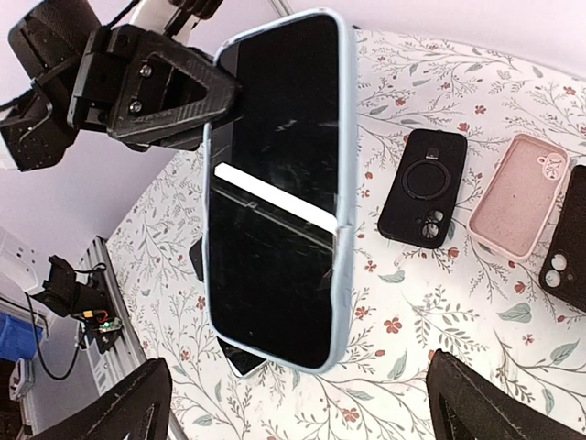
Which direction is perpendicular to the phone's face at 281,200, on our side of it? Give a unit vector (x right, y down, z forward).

(-0.57, 0.04, -0.82)

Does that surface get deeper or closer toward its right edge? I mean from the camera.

Closer

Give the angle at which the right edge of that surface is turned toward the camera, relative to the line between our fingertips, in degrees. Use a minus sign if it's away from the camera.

34

